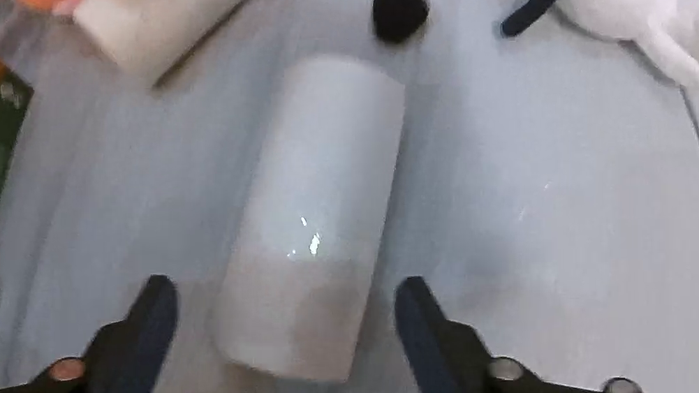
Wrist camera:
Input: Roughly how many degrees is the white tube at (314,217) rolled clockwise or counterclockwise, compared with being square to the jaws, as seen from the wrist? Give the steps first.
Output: Ends: upper (353,59); lower (271,374)
Axis, lower to upper (right, down, forward): x=0.22, y=-0.95, z=0.23
Fingers: x=-0.14, y=-0.32, z=0.94
Result: 17° clockwise.
